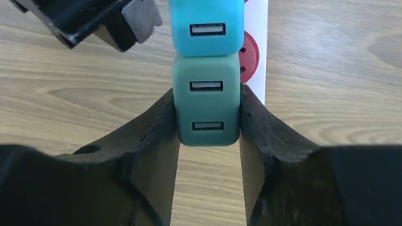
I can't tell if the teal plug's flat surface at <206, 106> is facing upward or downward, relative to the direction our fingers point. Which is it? upward
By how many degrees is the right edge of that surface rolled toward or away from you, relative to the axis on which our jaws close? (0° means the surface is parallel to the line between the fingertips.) away from me by 2 deg
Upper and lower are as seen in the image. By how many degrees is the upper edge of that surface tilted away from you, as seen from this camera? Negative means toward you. -30
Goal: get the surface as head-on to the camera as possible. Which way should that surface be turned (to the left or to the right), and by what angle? 0 deg
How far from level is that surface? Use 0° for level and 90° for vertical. 7 deg
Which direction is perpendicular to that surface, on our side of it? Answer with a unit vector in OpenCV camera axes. (-0.02, 0.52, -0.85)
